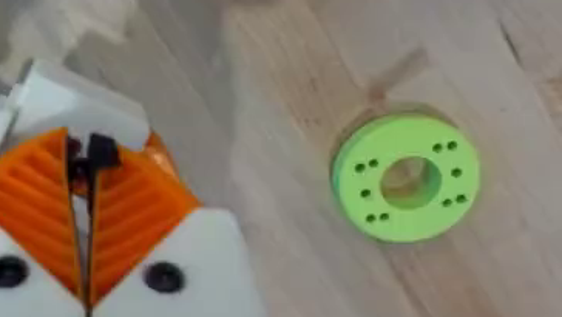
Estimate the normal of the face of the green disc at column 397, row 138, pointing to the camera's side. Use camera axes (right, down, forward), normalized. [0.21, 0.32, -0.92]
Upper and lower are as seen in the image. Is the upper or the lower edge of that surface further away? Lower
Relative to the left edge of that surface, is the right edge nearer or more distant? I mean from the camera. More distant
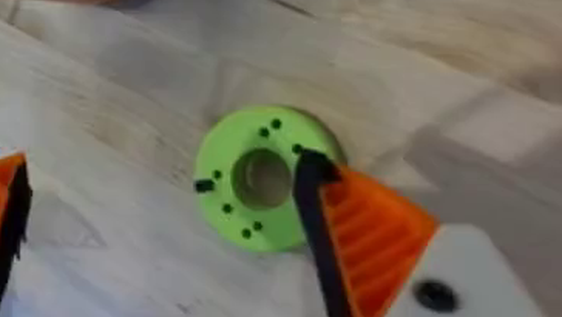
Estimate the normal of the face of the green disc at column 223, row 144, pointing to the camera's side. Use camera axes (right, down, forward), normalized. [-0.30, 0.07, -0.95]
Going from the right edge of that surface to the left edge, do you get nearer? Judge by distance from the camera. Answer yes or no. No
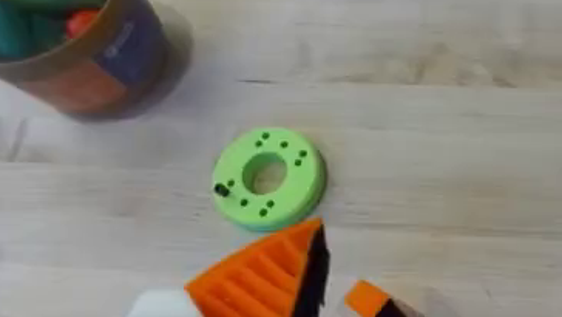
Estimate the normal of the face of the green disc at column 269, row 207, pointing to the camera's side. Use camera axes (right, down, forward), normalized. [-0.34, -0.43, -0.83]
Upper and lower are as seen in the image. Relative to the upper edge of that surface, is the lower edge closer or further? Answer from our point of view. Closer
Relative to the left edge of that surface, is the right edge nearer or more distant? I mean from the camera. Nearer
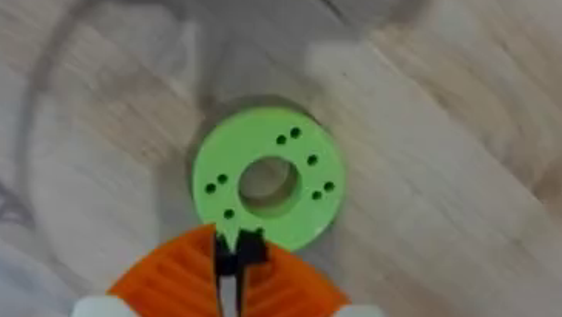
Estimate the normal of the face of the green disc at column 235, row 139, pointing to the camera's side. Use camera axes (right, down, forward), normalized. [0.17, 0.25, -0.95]
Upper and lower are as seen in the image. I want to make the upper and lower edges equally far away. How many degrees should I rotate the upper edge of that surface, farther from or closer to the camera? Turn it 13° farther from the camera
